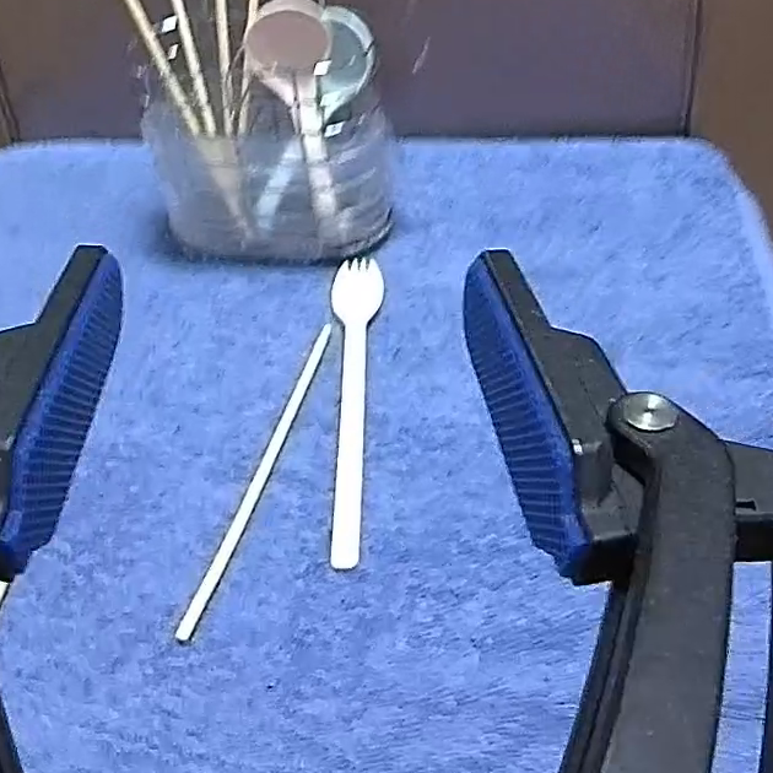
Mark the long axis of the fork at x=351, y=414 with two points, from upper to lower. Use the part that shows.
x=357, y=256 and x=344, y=570
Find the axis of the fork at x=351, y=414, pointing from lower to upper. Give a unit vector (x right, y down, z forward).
x=-0.01, y=-0.78, z=0.63
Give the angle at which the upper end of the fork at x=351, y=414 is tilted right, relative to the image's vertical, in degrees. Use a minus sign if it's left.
2
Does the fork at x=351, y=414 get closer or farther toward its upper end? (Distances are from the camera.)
farther
